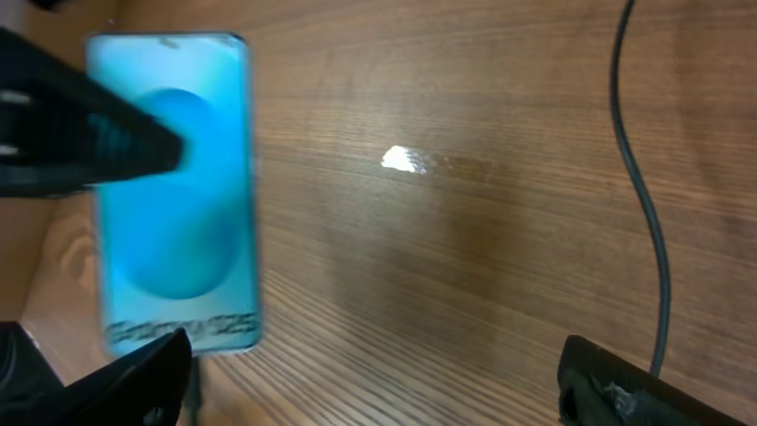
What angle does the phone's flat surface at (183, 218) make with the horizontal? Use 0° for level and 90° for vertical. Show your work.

Normal (right, down, forward): x=0.11, y=0.07, z=-0.99
Up: x=-0.54, y=-0.19, z=-0.82
Result: 42°.

